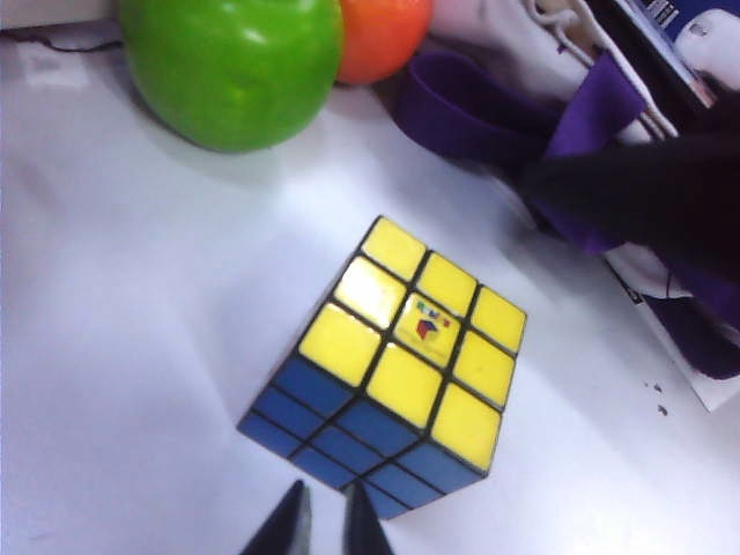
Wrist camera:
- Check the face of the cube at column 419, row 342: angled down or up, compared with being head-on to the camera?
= Up
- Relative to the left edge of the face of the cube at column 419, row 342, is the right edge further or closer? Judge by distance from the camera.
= Further
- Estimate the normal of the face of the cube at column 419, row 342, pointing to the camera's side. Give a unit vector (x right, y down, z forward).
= (0.38, -0.46, -0.80)
